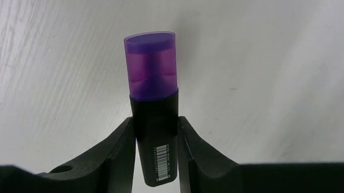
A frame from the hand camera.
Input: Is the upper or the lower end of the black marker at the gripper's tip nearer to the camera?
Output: upper
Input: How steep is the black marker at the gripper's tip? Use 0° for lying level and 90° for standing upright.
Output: 8 degrees
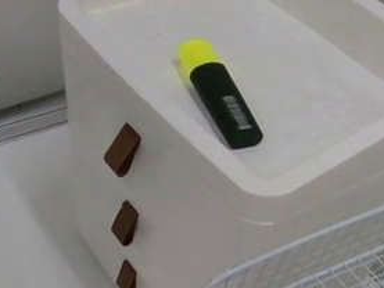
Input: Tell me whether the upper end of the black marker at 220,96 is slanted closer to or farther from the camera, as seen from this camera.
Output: farther
